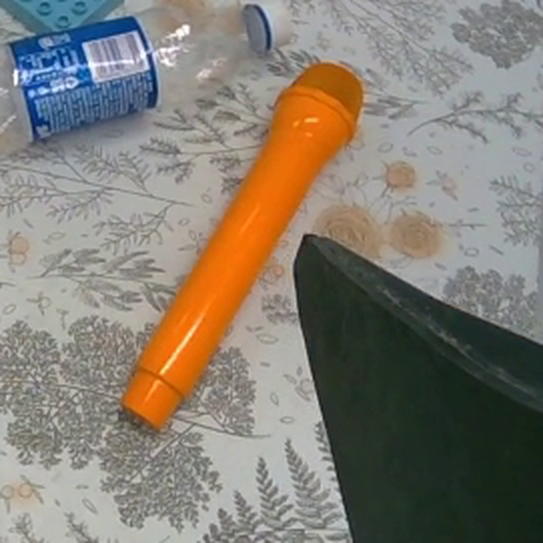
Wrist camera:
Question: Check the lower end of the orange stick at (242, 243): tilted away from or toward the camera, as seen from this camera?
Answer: toward

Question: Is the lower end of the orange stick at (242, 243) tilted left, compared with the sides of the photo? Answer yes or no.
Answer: yes

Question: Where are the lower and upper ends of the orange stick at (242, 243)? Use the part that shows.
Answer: (141, 419) and (342, 67)

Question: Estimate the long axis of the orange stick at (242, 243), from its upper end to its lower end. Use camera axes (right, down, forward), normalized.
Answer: (-0.46, 0.82, -0.34)

